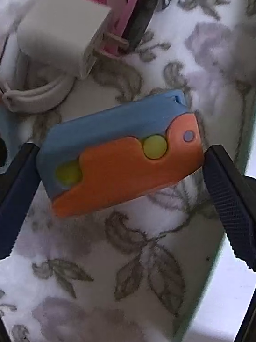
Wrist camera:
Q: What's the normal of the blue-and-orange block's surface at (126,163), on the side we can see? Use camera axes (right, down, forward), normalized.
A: [0.09, 0.29, -0.95]
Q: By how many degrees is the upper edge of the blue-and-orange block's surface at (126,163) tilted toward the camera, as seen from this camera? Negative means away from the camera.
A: 15
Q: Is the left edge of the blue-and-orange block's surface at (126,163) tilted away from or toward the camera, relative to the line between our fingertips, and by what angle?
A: toward by 3 deg
